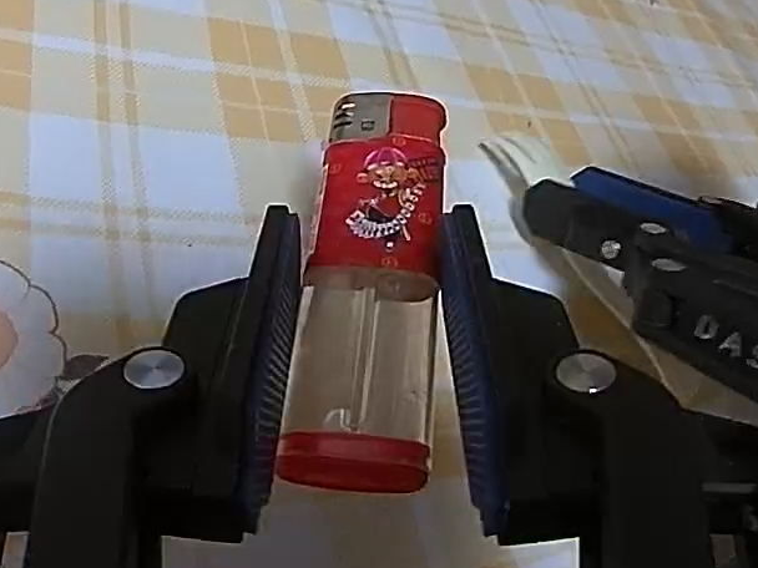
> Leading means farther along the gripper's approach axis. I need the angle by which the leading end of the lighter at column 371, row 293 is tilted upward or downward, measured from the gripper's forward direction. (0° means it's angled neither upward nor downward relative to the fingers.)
24° upward.
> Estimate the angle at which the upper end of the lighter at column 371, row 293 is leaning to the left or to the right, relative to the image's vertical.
6° to the right.
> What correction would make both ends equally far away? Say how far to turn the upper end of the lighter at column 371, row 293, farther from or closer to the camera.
Turn it 33° closer to the camera.
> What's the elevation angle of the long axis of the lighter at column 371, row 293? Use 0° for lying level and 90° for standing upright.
3°.
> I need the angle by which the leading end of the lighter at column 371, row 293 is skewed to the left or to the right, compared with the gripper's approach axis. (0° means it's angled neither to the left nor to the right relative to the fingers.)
6° to the right.
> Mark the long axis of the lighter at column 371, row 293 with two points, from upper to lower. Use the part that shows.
column 390, row 90 and column 351, row 493
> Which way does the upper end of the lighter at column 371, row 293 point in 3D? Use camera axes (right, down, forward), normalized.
(0.07, -0.85, 0.52)
